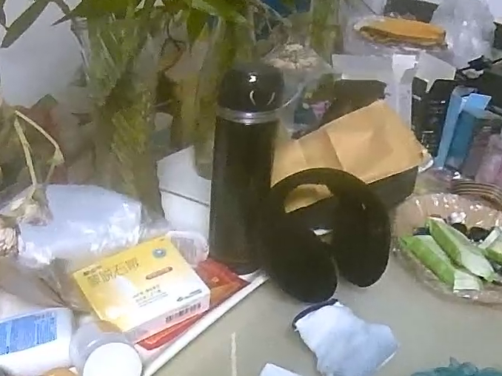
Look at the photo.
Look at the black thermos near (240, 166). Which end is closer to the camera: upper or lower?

The upper end

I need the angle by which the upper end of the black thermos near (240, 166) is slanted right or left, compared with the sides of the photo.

Right by 7°

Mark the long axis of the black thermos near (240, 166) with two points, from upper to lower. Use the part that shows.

(255, 62) and (229, 272)

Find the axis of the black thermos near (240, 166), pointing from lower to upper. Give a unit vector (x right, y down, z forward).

[0.10, -0.89, -0.44]

